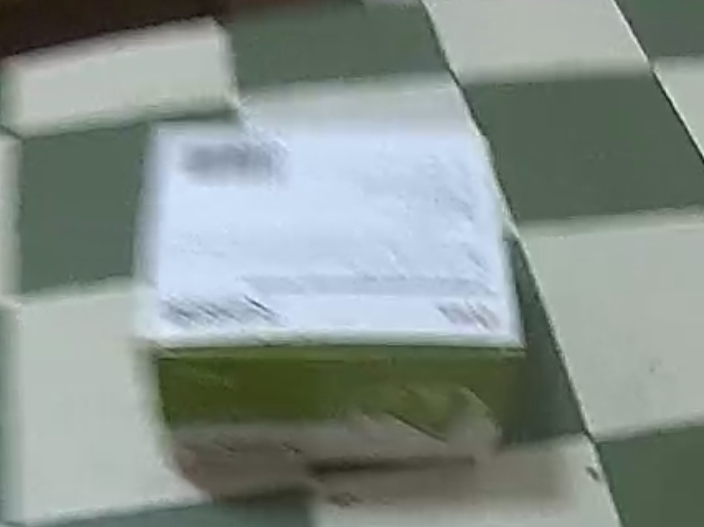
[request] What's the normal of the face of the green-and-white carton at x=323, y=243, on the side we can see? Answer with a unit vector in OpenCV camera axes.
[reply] x=0.06, y=-0.62, z=-0.79
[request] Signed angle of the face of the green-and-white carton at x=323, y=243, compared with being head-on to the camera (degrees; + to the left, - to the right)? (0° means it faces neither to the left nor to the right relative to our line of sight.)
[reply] -2
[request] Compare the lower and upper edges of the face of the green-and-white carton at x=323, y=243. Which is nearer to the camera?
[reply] The lower edge
